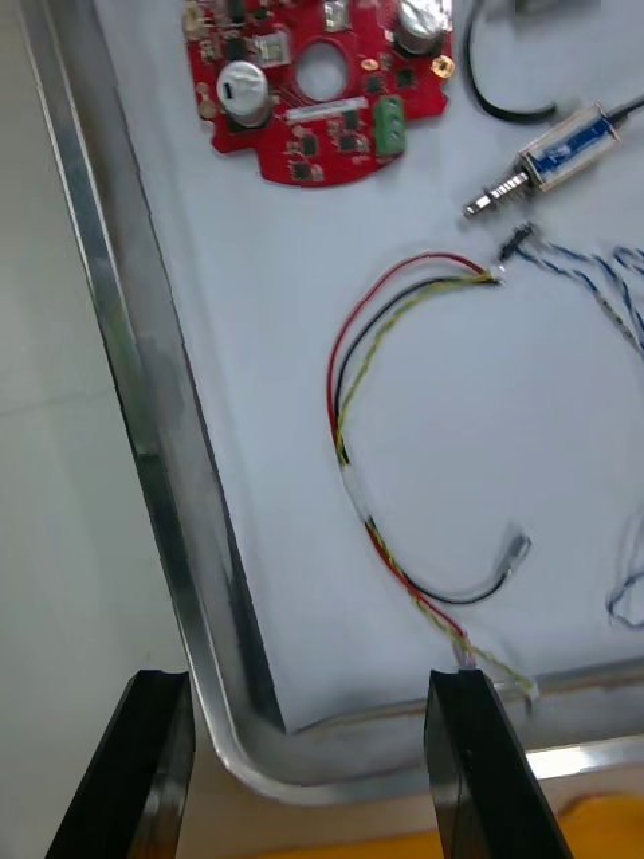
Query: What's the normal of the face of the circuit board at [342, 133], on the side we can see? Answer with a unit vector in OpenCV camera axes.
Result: (0.00, 0.35, -0.94)
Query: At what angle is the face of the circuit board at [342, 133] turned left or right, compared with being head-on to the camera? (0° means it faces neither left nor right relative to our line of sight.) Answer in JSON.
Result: {"direction": "right", "degrees": 2}
